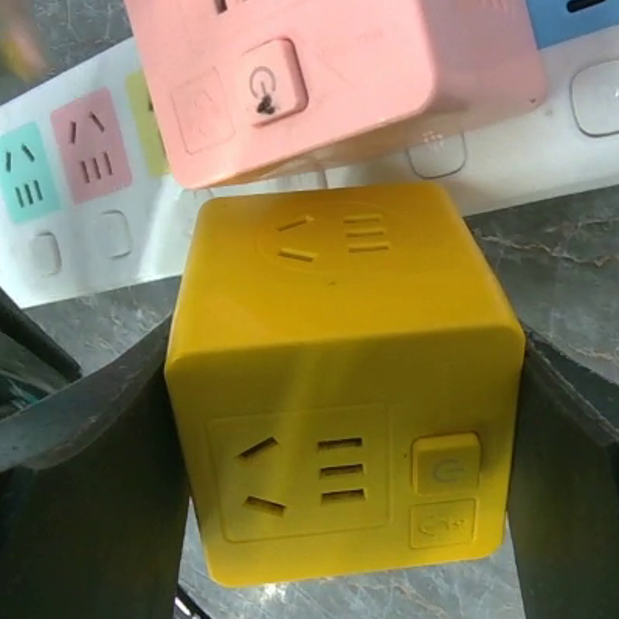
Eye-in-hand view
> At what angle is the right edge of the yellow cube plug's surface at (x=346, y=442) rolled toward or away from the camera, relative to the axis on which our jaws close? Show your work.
Normal (right, down, forward): (0.05, 0.49, -0.87)
Line between the fingertips: (1.00, 0.00, -0.07)
Result: 7 degrees away.
